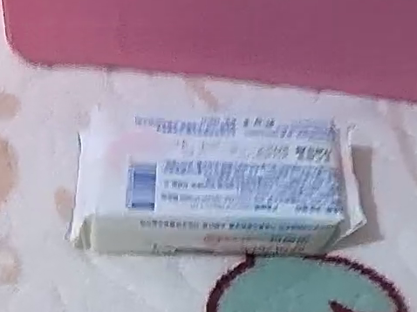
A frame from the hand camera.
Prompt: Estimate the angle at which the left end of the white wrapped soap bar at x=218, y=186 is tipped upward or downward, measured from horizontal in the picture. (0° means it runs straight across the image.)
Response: up by 2 degrees

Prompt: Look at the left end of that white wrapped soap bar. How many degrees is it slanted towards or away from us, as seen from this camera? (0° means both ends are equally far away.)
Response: towards by 4 degrees

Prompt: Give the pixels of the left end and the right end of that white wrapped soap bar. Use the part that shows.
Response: x=71, y=182 and x=367, y=191

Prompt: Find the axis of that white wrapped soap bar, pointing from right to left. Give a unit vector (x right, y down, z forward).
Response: x=-1.00, y=-0.05, z=-0.04

